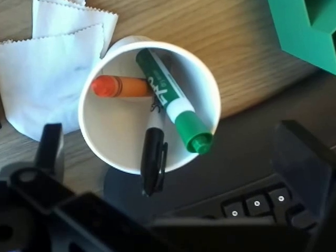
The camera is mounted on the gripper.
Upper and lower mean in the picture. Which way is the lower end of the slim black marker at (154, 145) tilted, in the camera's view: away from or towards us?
towards us

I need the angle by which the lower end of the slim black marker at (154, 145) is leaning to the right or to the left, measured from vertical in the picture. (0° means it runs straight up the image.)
to the left by 3°

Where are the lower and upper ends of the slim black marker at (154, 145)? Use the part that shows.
(152, 196) and (156, 96)

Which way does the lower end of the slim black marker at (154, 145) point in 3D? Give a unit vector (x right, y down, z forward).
(-0.02, 0.80, -0.60)

